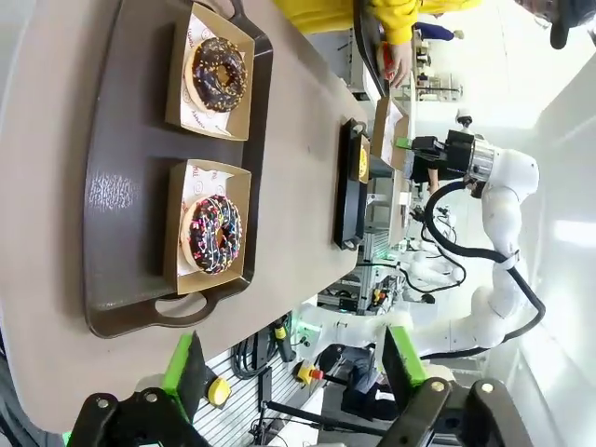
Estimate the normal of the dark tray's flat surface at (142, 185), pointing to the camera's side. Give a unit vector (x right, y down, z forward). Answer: (0.91, 0.09, -0.41)
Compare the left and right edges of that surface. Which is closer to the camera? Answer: Left.
